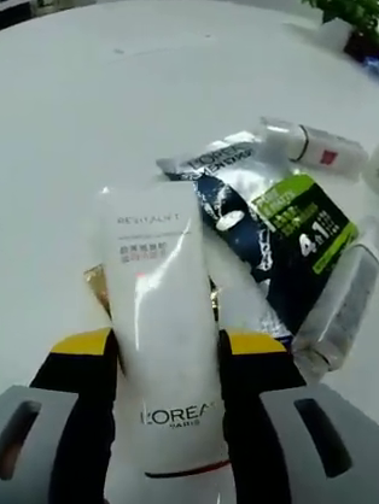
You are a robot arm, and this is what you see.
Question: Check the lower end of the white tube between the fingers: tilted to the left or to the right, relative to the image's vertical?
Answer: Right

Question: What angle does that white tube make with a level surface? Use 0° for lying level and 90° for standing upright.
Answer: 25 degrees

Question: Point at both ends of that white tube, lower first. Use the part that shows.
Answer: (187,473) and (144,186)

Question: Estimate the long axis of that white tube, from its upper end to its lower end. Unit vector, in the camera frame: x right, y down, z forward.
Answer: x=0.14, y=0.99, z=0.02

